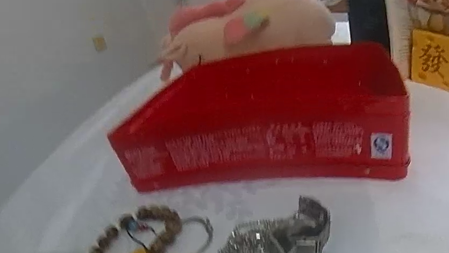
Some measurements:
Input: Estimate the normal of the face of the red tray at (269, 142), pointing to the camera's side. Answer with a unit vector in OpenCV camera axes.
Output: x=-0.28, y=0.42, z=-0.86
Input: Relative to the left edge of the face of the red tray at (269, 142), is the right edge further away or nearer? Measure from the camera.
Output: nearer
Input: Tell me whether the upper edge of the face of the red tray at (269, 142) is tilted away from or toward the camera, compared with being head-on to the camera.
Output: toward
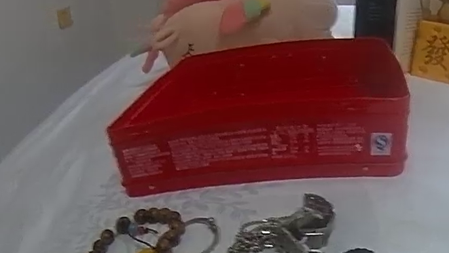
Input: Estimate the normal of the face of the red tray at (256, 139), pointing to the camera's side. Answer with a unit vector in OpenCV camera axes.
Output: x=-0.22, y=0.39, z=-0.89
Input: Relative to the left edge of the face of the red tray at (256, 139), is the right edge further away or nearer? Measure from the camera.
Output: nearer
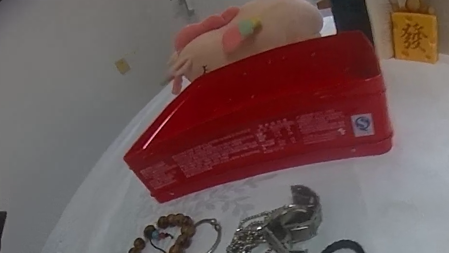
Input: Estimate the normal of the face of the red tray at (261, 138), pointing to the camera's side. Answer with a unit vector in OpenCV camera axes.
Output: x=-0.27, y=0.47, z=-0.84
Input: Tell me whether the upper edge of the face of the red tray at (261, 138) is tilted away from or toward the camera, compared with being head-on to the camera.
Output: toward
